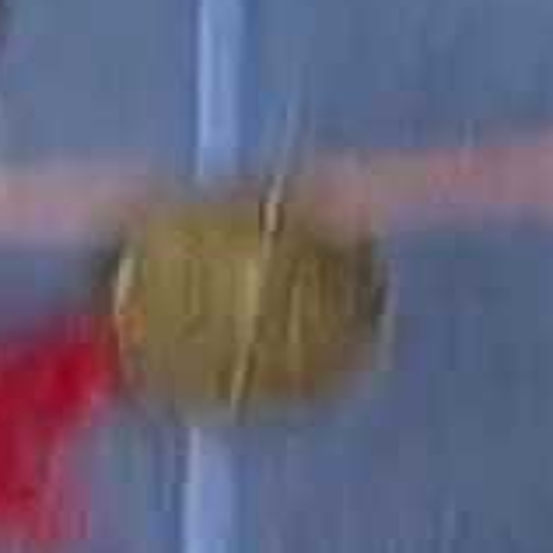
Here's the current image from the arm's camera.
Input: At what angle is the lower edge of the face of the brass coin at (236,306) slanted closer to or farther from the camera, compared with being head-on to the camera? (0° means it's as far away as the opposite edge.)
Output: closer by 7 deg
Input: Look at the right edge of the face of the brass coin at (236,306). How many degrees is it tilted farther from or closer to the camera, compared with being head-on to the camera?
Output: closer by 16 deg
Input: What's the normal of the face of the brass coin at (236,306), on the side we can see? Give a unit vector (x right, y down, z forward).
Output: (-0.26, -0.13, -0.96)
